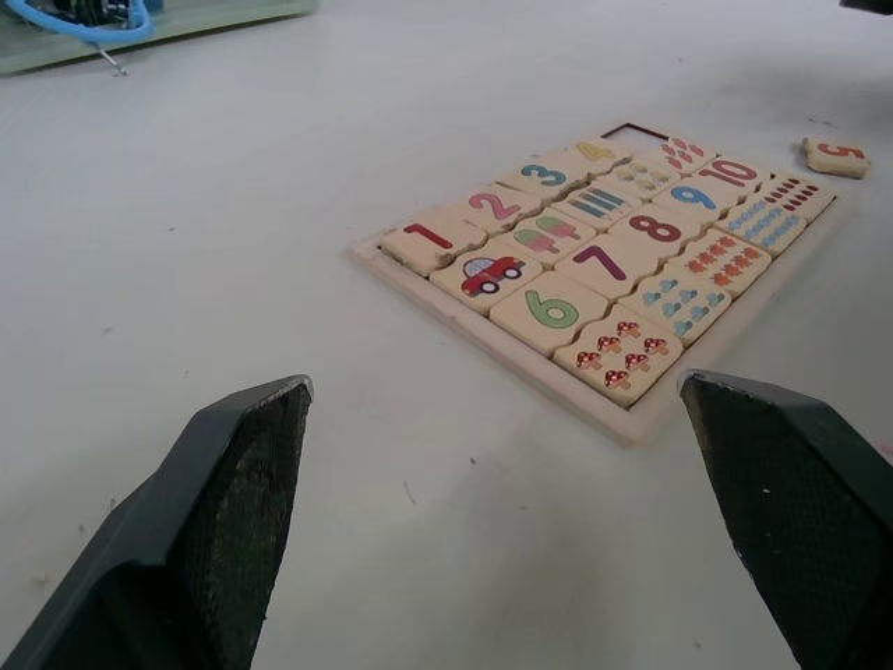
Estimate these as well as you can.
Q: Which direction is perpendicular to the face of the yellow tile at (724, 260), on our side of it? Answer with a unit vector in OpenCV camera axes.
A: [0.04, -0.72, -0.69]
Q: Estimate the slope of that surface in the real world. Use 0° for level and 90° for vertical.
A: 0 degrees
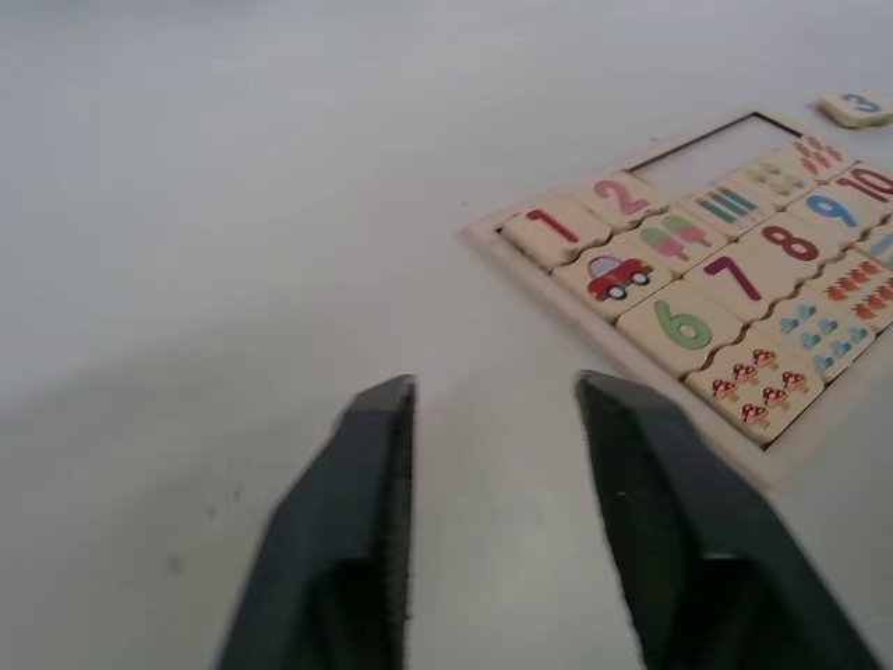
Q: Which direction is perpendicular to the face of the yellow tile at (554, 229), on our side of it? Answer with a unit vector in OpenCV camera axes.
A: [0.13, -0.65, -0.75]
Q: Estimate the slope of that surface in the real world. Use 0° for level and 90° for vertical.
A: 4 degrees
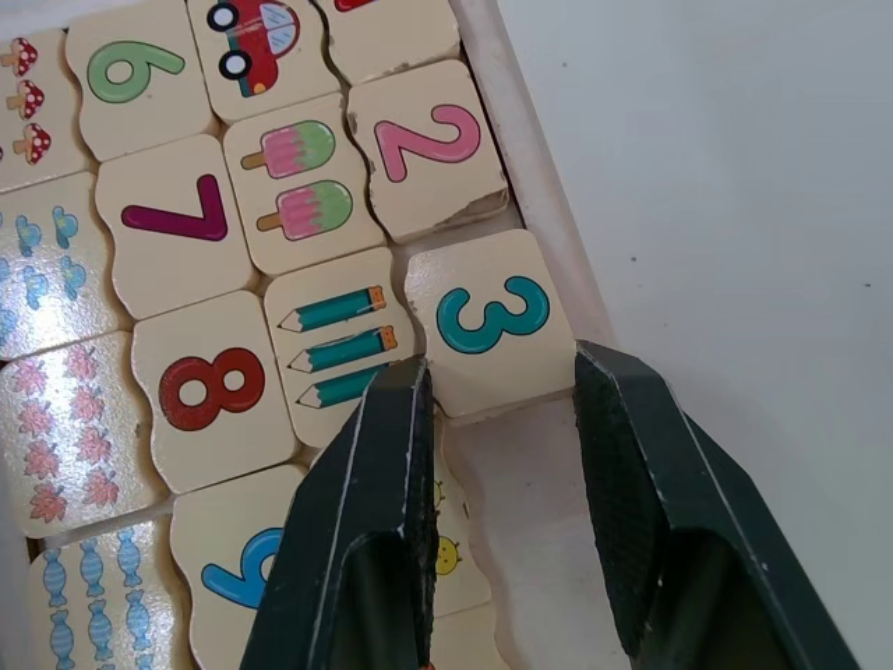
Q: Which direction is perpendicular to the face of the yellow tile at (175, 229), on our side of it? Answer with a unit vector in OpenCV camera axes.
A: [-0.03, -0.12, -0.99]
